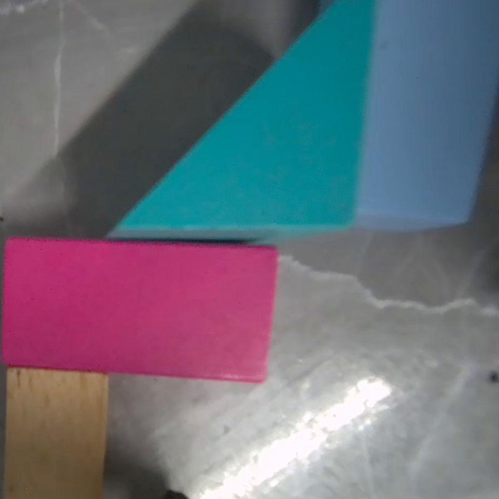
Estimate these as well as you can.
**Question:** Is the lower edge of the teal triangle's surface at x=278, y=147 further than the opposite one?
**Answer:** no

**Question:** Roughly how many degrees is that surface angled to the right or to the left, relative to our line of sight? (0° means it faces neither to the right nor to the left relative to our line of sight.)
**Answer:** 27 degrees to the right

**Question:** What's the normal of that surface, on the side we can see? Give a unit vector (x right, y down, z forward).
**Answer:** [0.41, -0.09, -0.91]

